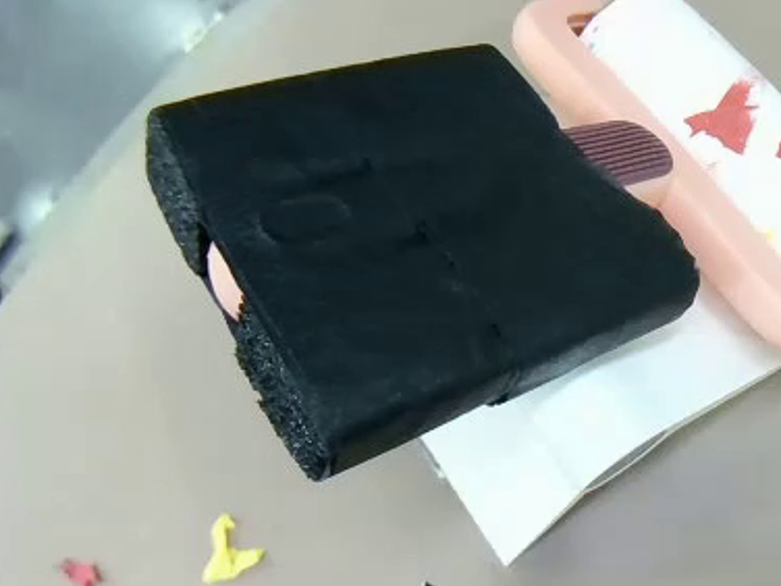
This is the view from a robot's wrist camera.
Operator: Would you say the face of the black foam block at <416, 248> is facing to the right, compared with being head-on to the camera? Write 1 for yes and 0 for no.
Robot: 1
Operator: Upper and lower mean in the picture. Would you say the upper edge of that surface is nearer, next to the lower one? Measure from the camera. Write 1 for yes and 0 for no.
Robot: 0
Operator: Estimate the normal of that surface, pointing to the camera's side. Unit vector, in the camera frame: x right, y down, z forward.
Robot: x=0.21, y=-0.58, z=-0.78
